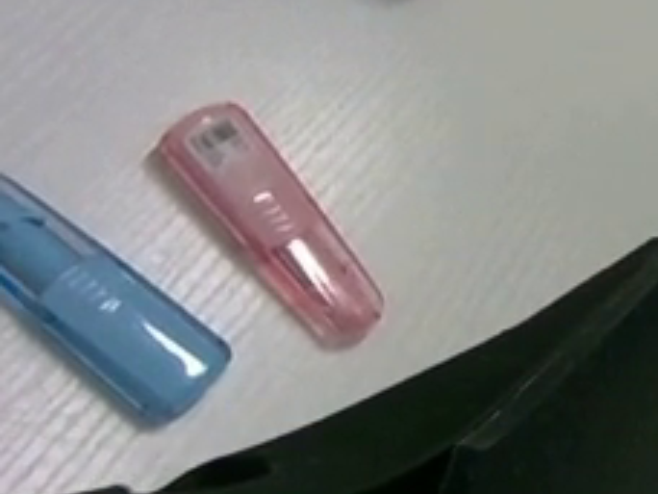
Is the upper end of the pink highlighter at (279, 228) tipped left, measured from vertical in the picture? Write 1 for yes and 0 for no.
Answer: 1
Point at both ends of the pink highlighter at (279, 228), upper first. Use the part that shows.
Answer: (189, 113) and (364, 336)
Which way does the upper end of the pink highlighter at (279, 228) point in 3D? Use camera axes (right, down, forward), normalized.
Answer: (-0.58, -0.82, -0.02)
